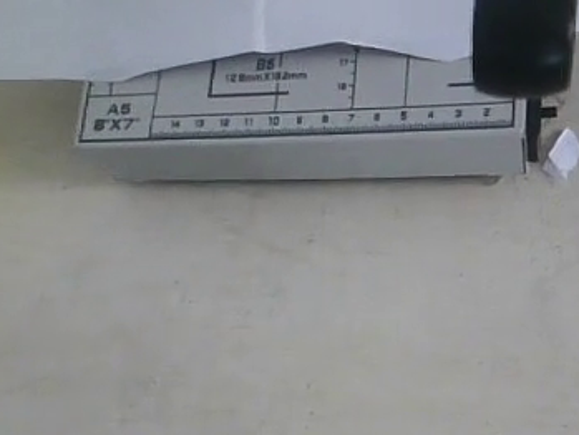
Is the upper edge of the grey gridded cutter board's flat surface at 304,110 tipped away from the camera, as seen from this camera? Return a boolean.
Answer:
True
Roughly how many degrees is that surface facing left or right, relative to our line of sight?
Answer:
19° left
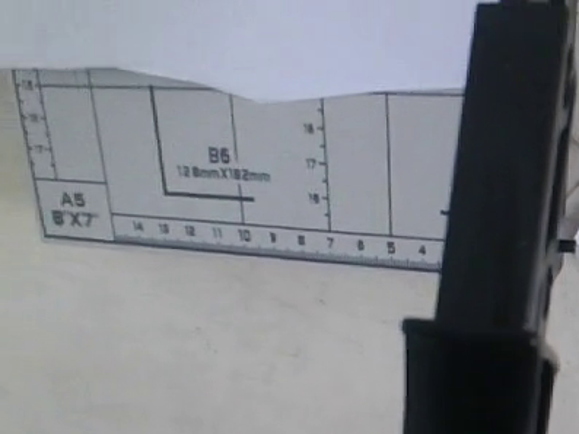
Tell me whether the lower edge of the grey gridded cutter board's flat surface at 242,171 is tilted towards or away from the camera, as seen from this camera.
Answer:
Away from the camera
